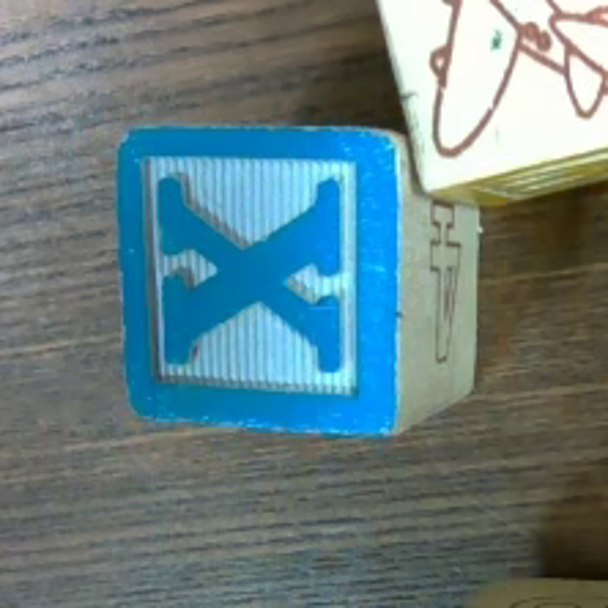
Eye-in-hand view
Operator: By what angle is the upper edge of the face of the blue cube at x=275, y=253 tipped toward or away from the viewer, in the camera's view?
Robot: toward by 1 deg
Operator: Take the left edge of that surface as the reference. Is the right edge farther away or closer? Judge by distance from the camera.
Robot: closer
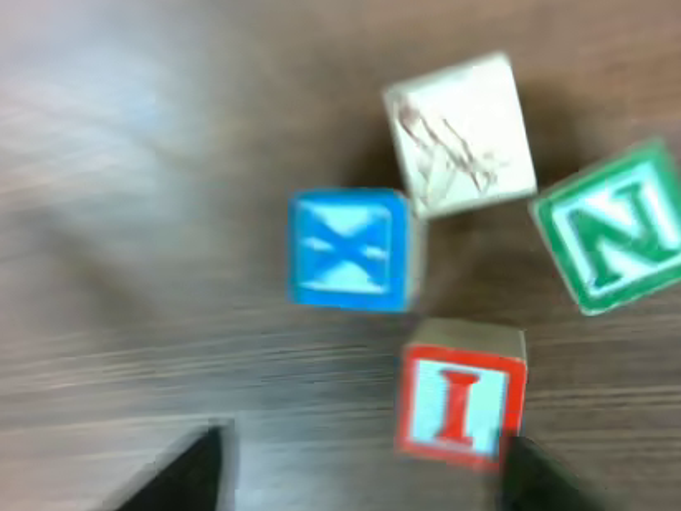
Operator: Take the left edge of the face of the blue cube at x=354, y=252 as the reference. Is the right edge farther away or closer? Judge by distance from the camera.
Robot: closer
